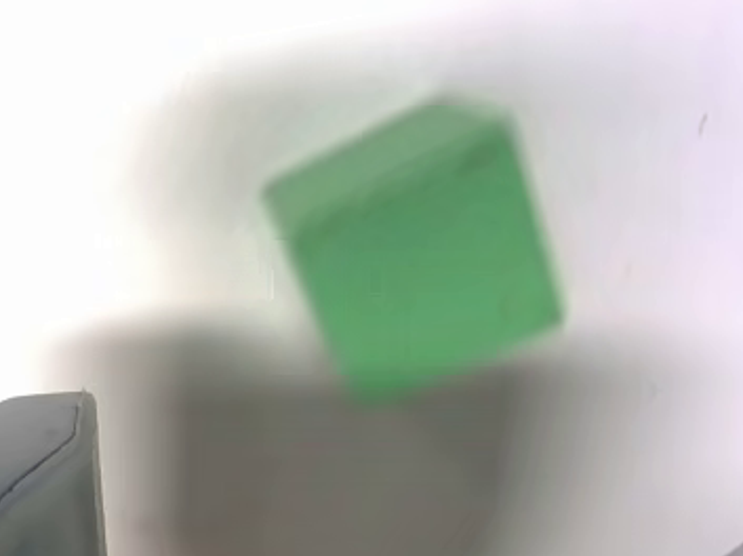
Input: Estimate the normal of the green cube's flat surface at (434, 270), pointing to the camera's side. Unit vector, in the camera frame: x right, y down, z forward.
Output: [0.21, 0.28, -0.94]
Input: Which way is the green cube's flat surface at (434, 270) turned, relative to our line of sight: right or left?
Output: right
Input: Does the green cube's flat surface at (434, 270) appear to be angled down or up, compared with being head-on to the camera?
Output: down
